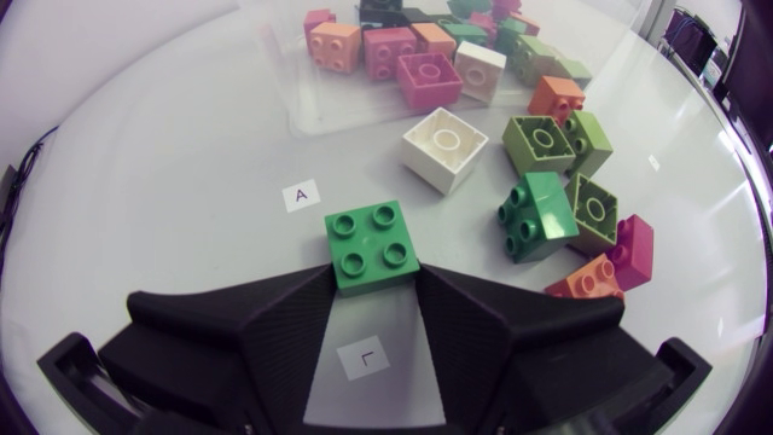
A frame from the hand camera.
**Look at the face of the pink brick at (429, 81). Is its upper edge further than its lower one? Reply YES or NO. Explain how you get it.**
Normal (right, down, forward): (0.24, 0.91, -0.35)
Result: NO

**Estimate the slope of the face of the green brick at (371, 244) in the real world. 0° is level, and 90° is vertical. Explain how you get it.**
Normal (right, down, forward): (0.04, -0.40, -0.92)
Up: (0.01, -0.44, -0.90)
Result: 3°

